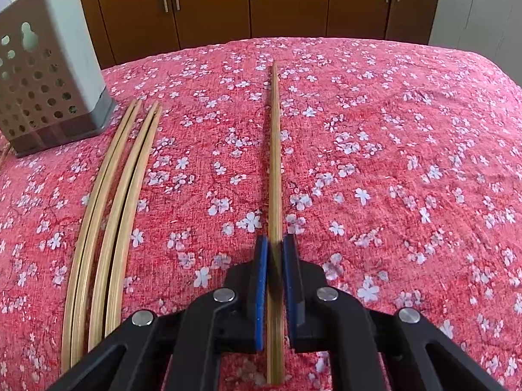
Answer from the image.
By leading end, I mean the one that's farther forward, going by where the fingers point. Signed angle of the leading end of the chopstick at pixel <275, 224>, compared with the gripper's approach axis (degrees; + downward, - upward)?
-34
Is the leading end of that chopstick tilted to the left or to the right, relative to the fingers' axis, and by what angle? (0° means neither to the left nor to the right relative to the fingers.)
0 degrees
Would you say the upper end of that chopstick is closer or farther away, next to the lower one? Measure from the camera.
Farther away
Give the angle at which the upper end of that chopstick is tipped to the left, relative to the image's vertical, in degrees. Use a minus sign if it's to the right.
0
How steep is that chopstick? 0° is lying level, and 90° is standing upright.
1 degree
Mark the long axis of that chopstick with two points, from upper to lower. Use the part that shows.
<275, 61> and <275, 384>
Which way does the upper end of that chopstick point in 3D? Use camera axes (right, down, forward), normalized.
[0.03, -0.79, 0.61]
